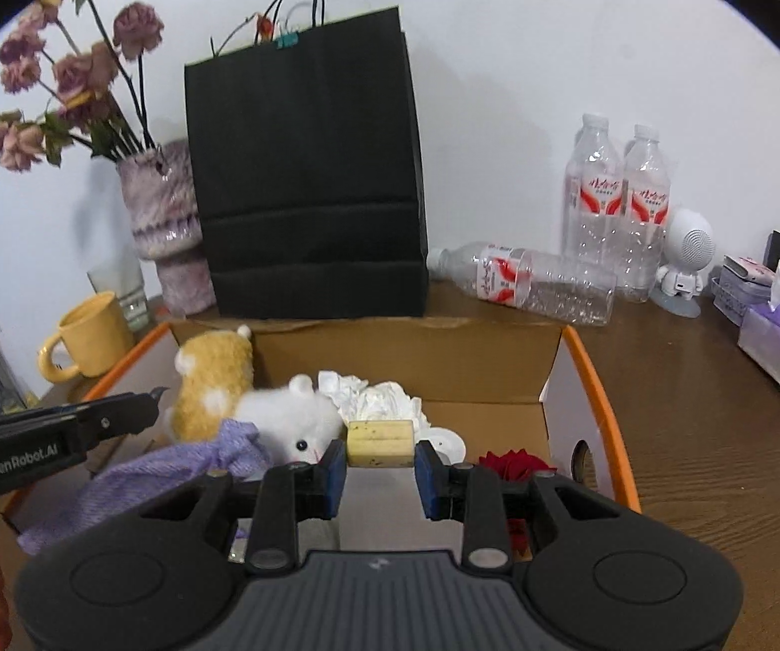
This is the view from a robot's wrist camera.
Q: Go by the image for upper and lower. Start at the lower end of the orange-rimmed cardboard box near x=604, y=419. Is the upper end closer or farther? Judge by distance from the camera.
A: Farther.
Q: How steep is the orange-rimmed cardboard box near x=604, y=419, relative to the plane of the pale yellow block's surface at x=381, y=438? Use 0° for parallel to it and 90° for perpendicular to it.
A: 2 deg.
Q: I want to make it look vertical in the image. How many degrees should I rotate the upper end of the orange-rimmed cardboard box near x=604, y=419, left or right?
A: Turn it right by 19 deg.
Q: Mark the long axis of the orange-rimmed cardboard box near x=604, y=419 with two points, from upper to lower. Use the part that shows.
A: x=567, y=325 and x=632, y=516
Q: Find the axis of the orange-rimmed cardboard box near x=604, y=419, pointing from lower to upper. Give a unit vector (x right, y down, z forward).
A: x=0.16, y=-0.51, z=0.85
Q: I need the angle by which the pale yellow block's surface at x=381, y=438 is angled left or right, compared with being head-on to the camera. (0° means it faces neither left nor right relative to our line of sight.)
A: Left by 4 deg.
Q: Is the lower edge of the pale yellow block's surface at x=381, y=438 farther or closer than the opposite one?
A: Closer.
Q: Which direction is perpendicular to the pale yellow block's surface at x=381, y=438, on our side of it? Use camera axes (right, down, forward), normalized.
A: x=-0.04, y=-0.84, z=-0.54
